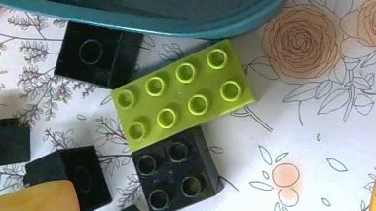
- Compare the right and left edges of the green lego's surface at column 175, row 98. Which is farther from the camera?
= the left edge
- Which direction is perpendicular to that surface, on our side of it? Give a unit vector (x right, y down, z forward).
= (-0.28, -0.03, -0.96)
